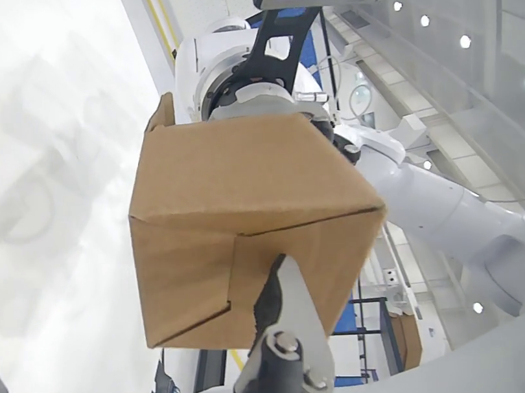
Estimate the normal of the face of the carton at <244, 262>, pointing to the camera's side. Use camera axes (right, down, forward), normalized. [0.23, 0.53, -0.81]
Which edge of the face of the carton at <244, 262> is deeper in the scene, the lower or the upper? The lower edge
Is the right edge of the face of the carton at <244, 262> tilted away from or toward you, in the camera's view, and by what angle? 14° away from me
